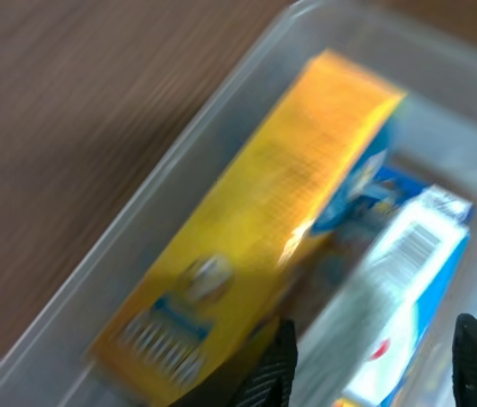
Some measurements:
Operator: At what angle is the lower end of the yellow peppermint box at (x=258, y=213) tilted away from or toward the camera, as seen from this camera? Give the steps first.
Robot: Ends: lower (x=137, y=396); upper (x=360, y=59)
Axis, upper to lower (right, down, forward): [-0.54, 0.84, -0.08]
Result: 6° toward.
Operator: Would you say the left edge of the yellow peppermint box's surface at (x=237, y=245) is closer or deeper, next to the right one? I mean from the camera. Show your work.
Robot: Normal (right, down, forward): [-0.30, -0.28, -0.91]
Result: Deeper.
